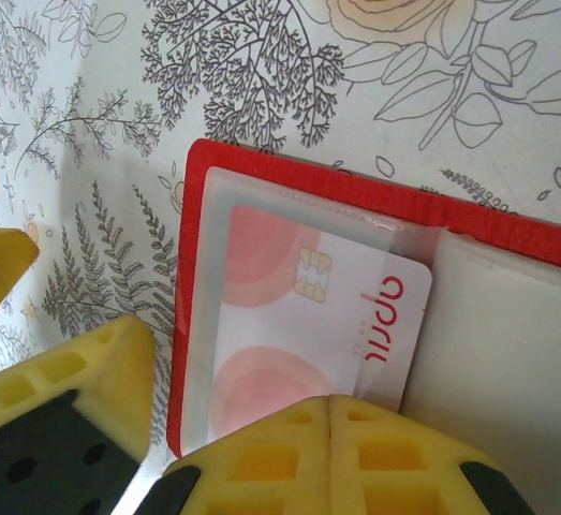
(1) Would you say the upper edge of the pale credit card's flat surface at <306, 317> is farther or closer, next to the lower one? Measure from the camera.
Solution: closer
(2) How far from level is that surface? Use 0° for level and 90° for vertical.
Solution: 1°
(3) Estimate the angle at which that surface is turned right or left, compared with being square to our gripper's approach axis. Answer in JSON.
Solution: {"direction": "left", "degrees": 37}
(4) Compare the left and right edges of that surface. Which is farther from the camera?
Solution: left
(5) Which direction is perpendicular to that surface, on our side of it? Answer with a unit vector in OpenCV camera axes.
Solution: [-0.66, 0.15, -0.73]
